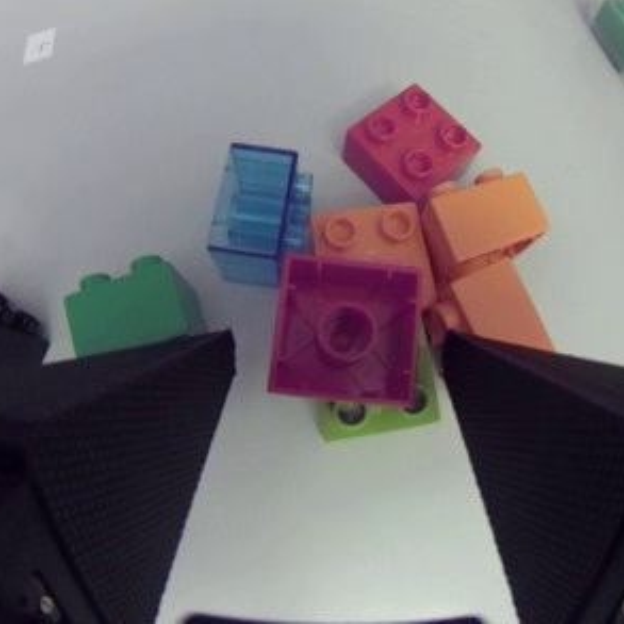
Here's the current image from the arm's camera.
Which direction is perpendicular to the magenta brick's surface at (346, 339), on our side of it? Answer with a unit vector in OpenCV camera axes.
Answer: (-0.06, -0.27, -0.96)
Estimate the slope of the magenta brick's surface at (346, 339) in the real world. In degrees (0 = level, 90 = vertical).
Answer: 7°.
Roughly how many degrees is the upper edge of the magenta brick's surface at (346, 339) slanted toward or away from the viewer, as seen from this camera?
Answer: Away from the viewer by 13°.
